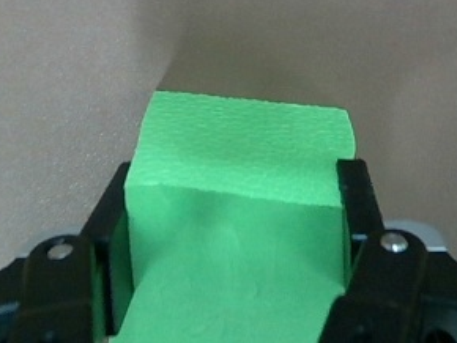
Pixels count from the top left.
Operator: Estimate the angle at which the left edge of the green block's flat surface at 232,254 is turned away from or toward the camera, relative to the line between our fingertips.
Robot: 0 degrees
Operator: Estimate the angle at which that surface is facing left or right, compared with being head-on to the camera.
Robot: left by 5 degrees
